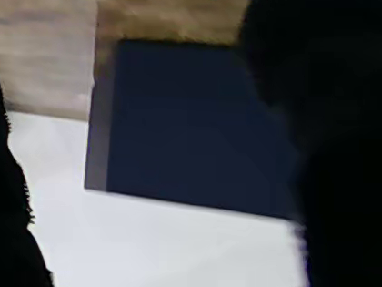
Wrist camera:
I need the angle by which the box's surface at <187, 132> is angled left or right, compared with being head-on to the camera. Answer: Right by 12 deg
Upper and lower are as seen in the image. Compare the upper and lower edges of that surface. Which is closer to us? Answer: Lower
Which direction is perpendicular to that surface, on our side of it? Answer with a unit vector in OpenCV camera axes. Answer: (0.22, -0.14, -0.97)
